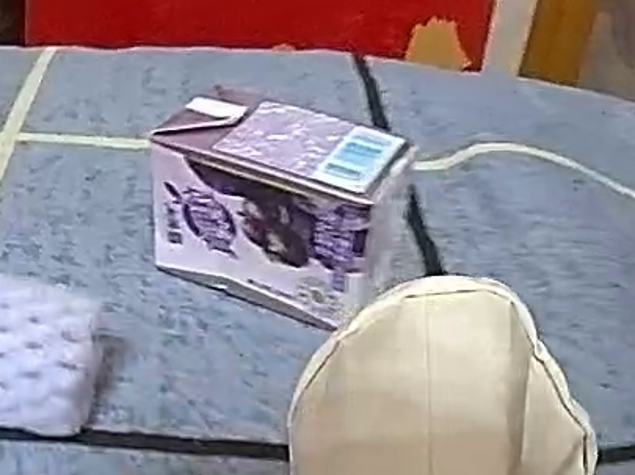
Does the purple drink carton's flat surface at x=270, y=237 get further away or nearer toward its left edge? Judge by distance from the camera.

further away

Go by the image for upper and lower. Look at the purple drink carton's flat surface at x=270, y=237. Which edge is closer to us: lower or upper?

upper

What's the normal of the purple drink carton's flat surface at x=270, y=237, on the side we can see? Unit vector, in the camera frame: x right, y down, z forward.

[-0.44, 0.53, -0.72]

